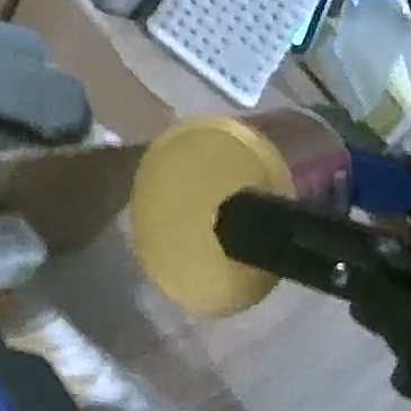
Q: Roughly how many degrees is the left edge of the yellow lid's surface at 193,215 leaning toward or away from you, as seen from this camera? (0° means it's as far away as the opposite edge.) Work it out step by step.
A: Normal (right, down, forward): [-0.34, 0.14, -0.93]
Result: 21 deg away.
